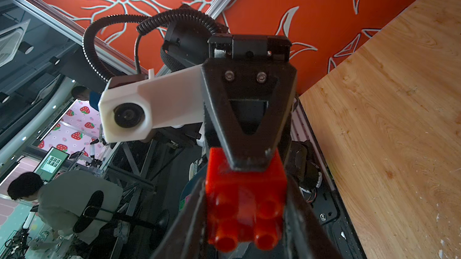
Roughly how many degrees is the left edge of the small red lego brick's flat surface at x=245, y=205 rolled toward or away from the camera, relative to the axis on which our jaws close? toward the camera by 5 degrees
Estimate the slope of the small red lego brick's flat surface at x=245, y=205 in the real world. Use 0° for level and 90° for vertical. 73 degrees
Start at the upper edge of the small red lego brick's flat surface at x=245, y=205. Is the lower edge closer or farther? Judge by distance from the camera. farther
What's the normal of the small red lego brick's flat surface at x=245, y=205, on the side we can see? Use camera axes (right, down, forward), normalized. x=0.01, y=0.31, z=-0.95
